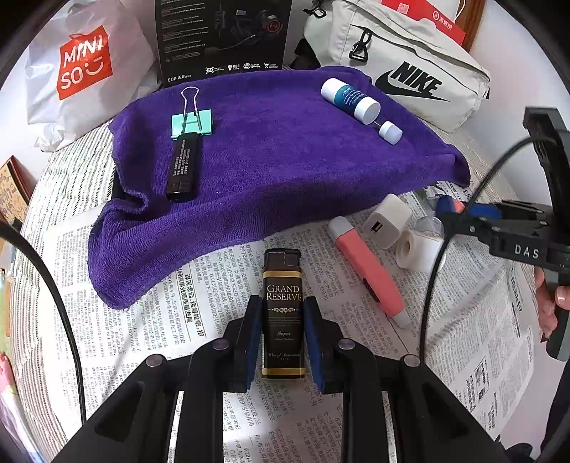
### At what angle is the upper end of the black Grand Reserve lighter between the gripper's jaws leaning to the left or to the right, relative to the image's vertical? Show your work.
Ends: upper (281,248); lower (285,379)
Result: 2 deg to the left.

